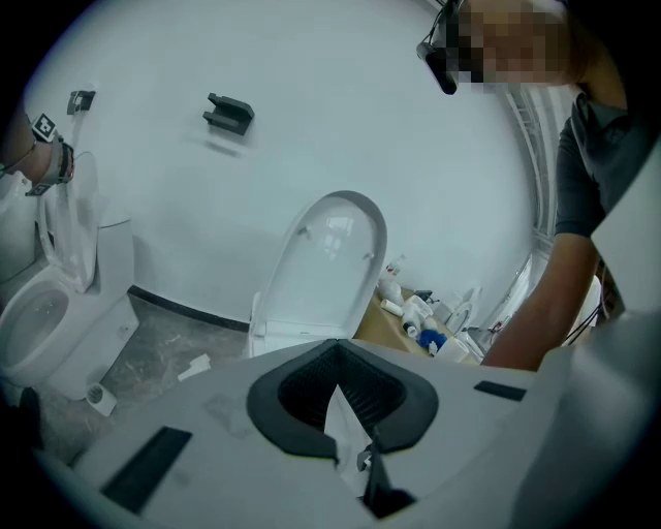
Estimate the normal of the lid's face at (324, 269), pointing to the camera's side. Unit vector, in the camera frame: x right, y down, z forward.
x=0.39, y=0.32, z=-0.87

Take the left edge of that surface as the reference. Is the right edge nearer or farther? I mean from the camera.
Farther.

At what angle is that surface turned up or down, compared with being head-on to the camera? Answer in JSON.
{"direction": "down", "degrees": 21}

